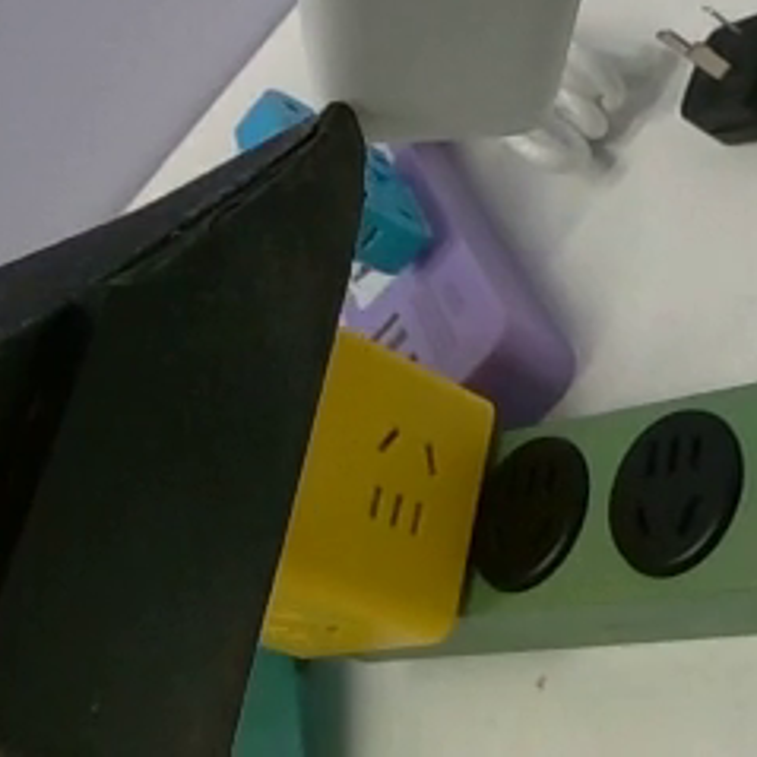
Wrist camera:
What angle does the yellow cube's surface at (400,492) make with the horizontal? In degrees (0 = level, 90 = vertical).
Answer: 89°
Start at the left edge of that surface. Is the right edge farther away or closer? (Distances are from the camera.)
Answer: farther away
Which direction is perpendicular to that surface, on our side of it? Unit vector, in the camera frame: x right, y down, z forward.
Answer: (0.62, -0.15, -0.77)
